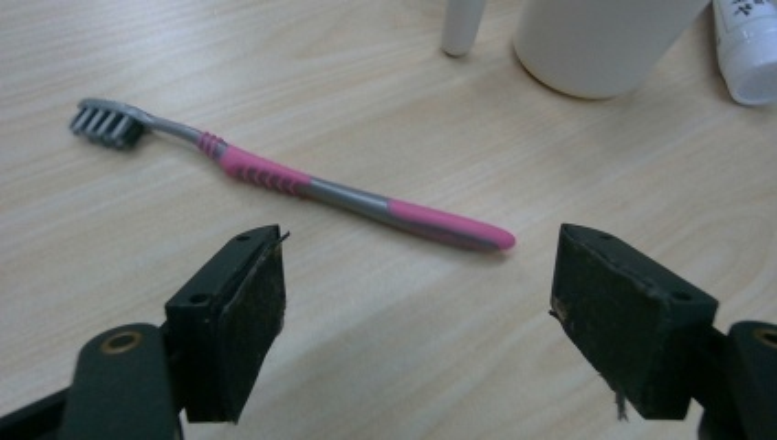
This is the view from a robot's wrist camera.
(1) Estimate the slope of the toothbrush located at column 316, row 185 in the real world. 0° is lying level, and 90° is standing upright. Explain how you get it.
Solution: Ends: right column 510, row 254; left column 77, row 101
Axis, left to right (right, down, forward): x=0.94, y=0.33, z=-0.11
Up: x=0.07, y=-0.49, z=-0.87
Result: 0 degrees.
